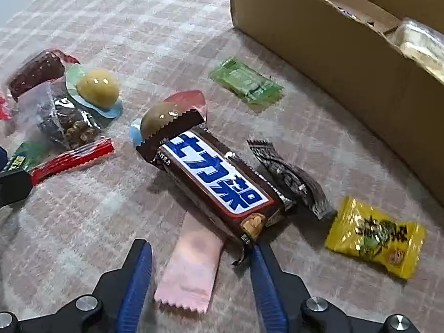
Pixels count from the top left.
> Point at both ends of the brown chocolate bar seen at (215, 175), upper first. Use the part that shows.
(160, 120) and (269, 231)
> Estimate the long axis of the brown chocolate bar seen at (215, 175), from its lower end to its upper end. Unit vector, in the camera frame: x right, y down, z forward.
x=-0.64, y=-0.62, z=0.44
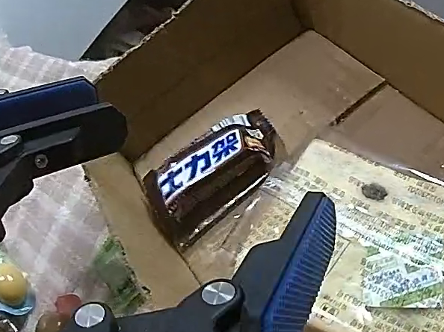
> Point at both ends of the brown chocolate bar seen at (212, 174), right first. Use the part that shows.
(273, 126) and (153, 222)
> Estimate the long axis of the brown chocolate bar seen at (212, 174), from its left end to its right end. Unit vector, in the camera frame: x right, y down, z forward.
x=0.79, y=-0.61, z=0.00
